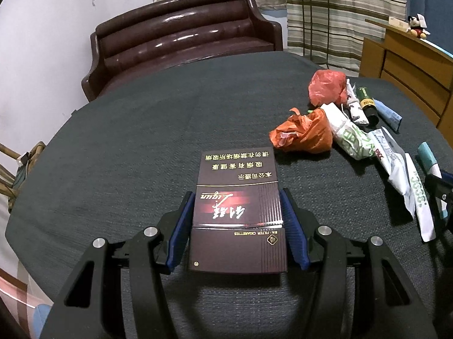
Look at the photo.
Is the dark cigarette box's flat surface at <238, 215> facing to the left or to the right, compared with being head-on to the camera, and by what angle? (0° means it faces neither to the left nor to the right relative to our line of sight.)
left by 6 degrees
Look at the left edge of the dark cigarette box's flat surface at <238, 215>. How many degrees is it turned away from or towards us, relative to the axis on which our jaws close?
away by 6 degrees
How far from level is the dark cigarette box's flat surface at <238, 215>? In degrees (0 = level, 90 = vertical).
3 degrees
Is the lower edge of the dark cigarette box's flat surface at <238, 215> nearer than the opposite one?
yep
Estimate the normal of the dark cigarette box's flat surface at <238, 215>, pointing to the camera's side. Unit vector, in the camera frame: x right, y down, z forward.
x=-0.14, y=-0.61, z=-0.78
